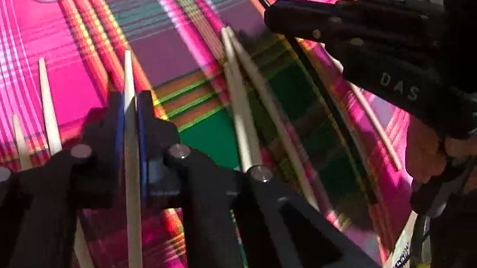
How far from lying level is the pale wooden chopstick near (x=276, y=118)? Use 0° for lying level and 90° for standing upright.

0°.

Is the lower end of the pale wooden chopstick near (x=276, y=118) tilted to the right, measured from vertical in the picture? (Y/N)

Y

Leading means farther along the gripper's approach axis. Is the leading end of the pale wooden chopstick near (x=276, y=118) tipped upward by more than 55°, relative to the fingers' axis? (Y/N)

N

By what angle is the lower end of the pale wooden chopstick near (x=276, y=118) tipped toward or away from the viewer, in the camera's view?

Away from the viewer by 1°.

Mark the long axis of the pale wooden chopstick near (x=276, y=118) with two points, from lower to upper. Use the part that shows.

(x=314, y=211) and (x=227, y=27)

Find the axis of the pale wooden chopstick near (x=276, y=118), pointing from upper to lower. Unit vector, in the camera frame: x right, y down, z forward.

x=0.44, y=0.90, z=0.00

